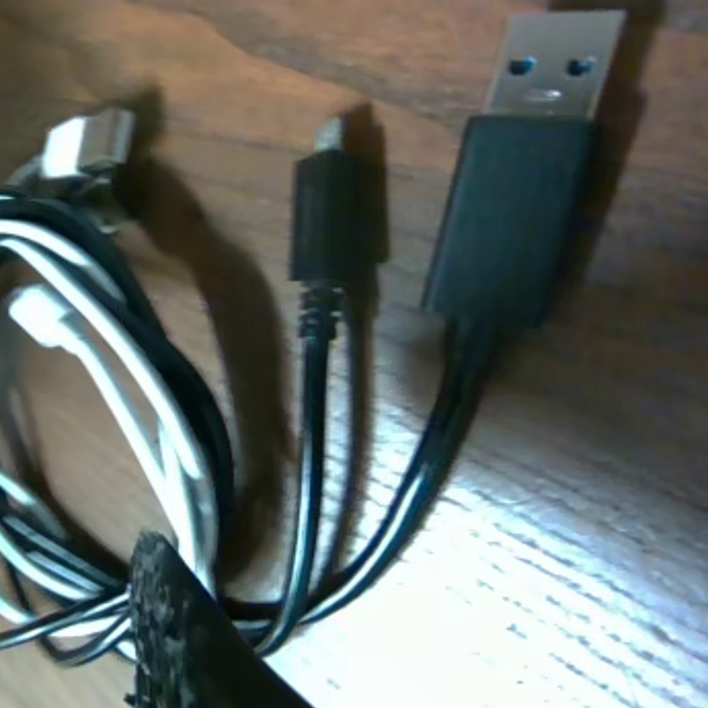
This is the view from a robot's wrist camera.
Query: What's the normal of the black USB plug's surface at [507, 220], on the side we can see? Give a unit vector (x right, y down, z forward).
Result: x=-0.32, y=0.16, z=-0.93
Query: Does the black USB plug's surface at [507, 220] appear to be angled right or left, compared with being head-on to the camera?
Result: Left.
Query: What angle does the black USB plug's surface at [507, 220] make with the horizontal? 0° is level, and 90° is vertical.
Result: 9°.
